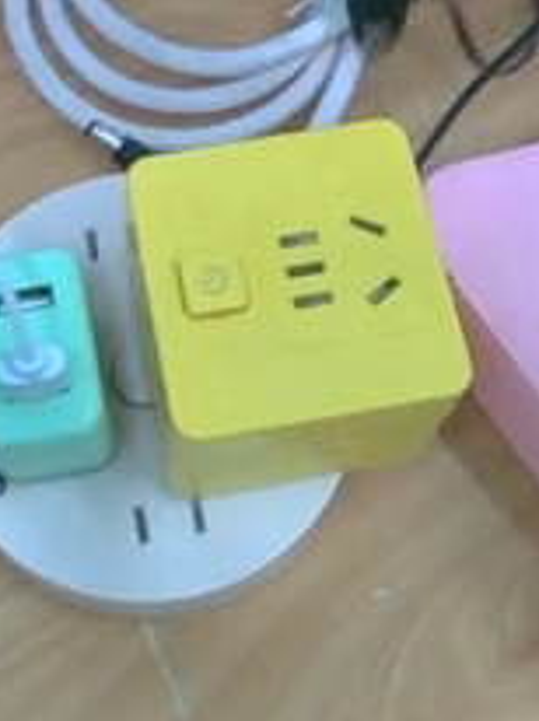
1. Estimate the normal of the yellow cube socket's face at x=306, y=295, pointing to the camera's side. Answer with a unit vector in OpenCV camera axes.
[0.09, -0.27, -0.96]
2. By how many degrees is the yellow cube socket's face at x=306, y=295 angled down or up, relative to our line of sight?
18° up
